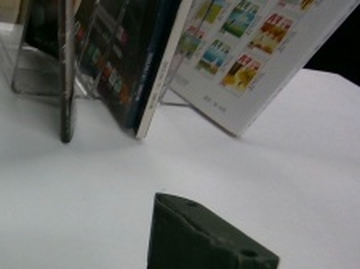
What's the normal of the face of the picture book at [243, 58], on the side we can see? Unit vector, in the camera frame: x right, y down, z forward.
x=-0.52, y=0.04, z=-0.85
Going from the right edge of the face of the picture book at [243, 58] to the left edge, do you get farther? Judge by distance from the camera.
yes
